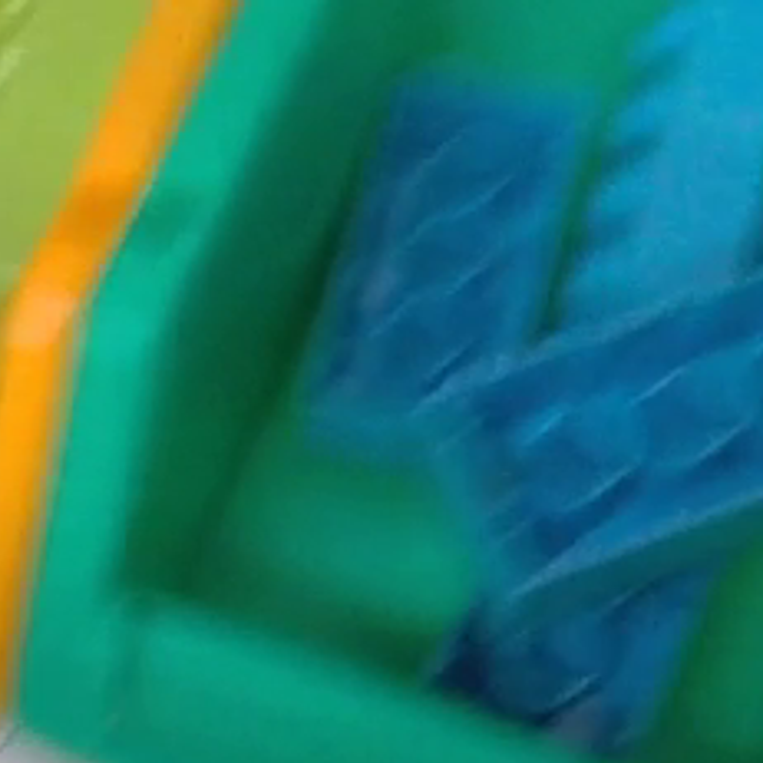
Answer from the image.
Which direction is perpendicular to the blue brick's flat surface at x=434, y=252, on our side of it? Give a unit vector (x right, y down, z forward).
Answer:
x=0.06, y=-0.51, z=-0.86
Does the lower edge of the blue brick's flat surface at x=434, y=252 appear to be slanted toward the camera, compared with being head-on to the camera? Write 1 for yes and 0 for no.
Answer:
1
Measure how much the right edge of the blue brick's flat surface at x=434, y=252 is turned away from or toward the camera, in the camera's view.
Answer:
away by 6 deg
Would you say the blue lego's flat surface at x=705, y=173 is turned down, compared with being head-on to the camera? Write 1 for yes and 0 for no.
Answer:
0
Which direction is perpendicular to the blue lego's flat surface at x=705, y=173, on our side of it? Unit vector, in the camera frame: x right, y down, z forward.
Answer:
x=0.07, y=-0.52, z=-0.85
